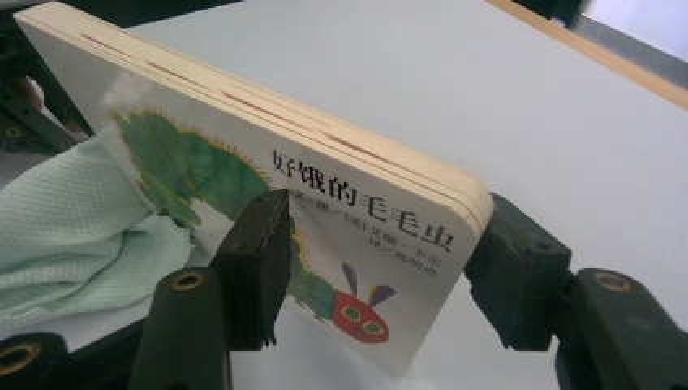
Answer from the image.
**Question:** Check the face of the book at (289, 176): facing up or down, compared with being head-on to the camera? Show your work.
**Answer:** Normal (right, down, forward): x=-0.50, y=0.63, z=-0.60
Result: down

